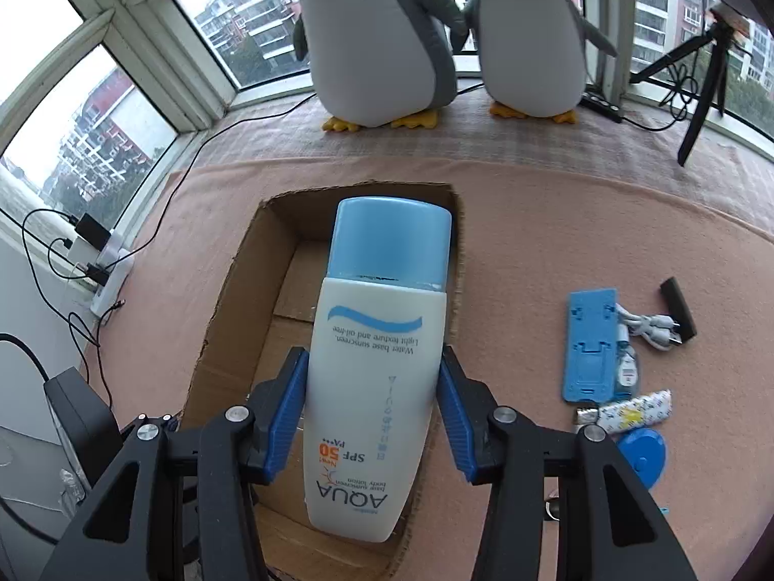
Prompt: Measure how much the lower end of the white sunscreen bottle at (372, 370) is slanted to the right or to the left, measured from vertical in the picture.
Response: Left by 9 degrees.

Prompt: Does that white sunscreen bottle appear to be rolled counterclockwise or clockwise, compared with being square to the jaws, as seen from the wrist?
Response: CW.

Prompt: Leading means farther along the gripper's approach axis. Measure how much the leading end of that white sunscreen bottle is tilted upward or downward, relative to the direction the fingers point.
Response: Up by 71 degrees.

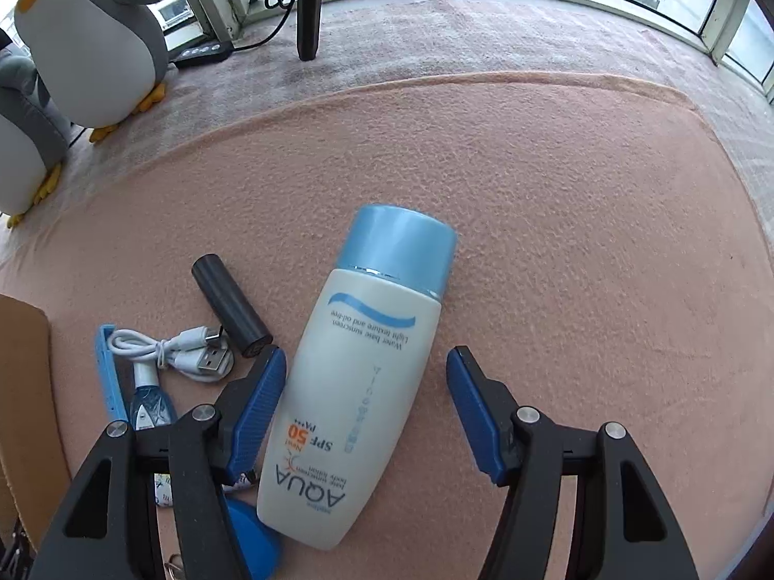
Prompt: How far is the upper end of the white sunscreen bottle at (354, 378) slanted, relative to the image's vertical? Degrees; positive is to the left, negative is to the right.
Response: -20

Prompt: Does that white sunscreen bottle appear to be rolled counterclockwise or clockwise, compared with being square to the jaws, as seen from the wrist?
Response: CW.

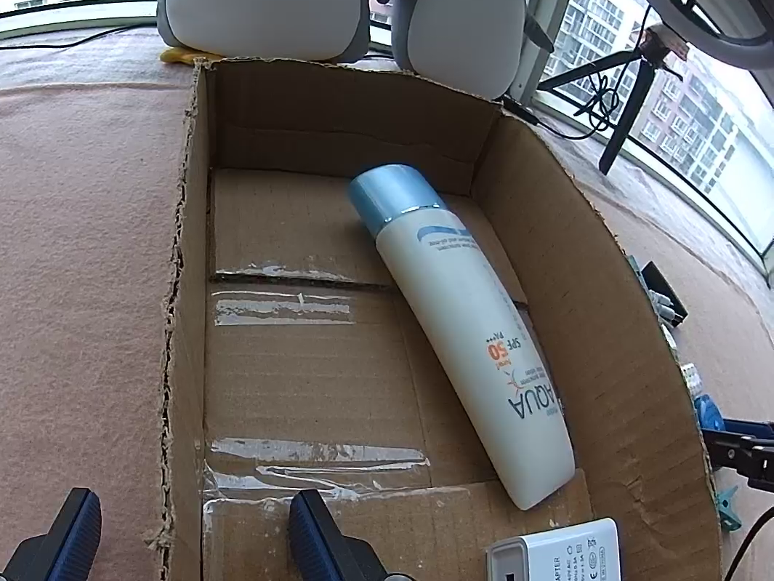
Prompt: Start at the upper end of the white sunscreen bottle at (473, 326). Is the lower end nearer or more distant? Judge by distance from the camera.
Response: Nearer.

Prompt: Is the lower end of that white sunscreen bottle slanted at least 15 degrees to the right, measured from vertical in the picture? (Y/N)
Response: Y

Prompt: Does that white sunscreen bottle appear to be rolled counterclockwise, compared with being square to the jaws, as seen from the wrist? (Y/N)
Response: Y

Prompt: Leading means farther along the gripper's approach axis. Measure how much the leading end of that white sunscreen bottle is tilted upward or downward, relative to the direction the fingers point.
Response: Up by 54 degrees.

